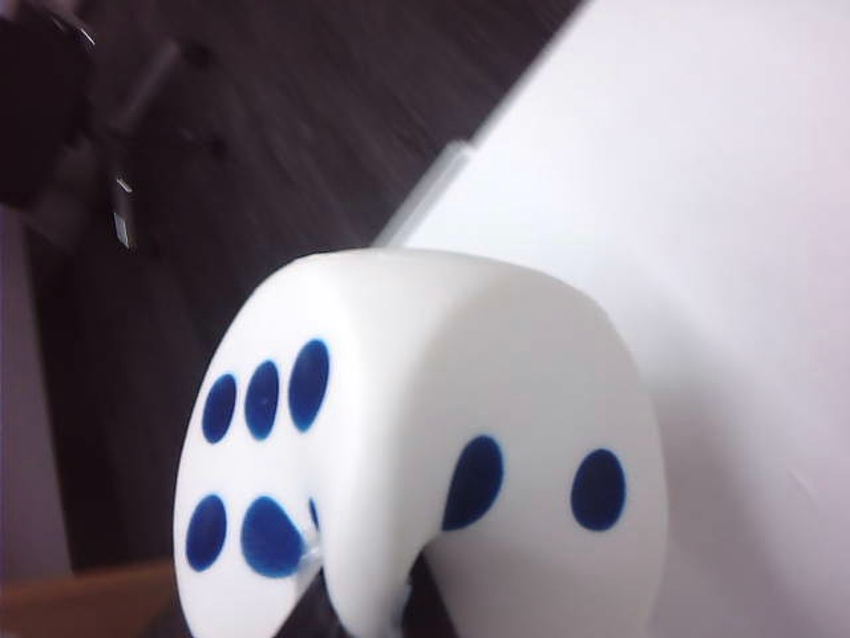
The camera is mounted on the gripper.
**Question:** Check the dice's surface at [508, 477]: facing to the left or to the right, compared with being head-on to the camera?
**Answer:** right

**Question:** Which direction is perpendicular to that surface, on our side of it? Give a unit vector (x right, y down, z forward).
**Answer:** [0.64, -0.13, -0.75]

